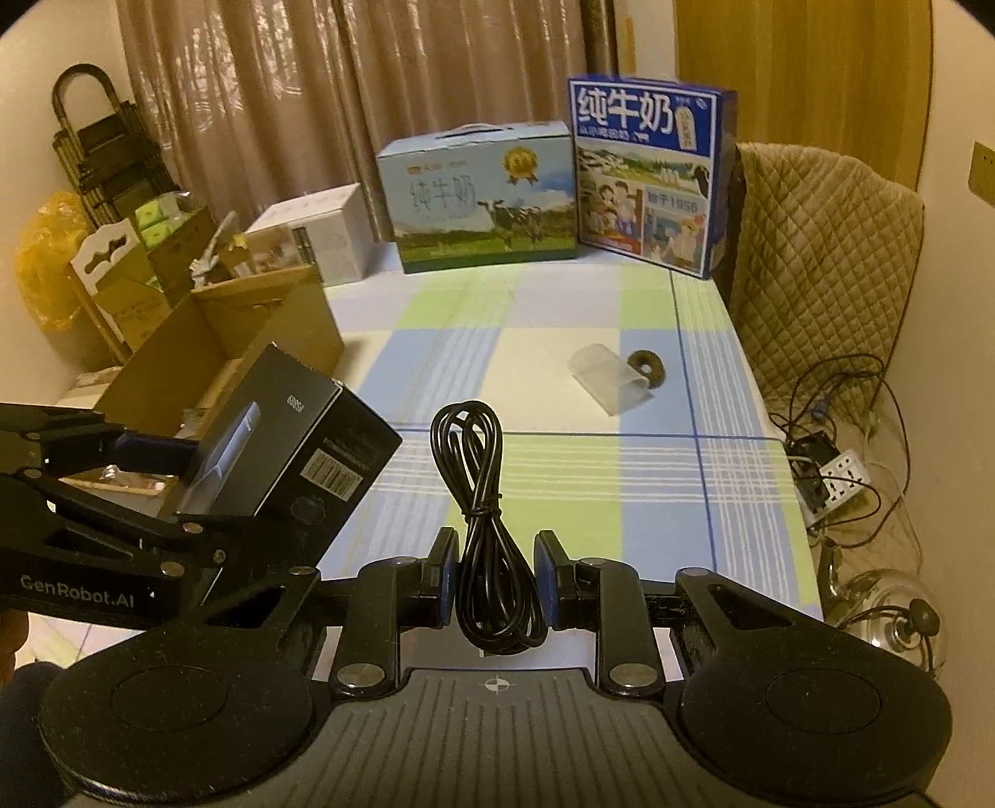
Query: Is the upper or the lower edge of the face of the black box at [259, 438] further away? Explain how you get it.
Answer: Normal (right, down, forward): [-0.37, -0.49, -0.79]
Result: the upper edge
